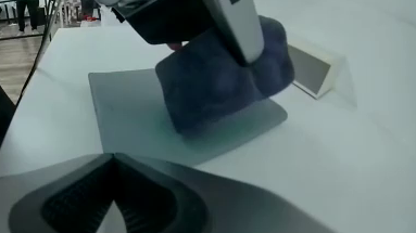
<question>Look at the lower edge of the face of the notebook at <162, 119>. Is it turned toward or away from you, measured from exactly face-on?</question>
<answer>toward</answer>
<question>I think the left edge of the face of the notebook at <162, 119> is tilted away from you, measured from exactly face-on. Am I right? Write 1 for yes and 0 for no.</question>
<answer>0</answer>
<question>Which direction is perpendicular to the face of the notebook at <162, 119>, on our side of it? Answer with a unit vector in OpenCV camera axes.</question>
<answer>(0.31, -0.72, -0.62)</answer>
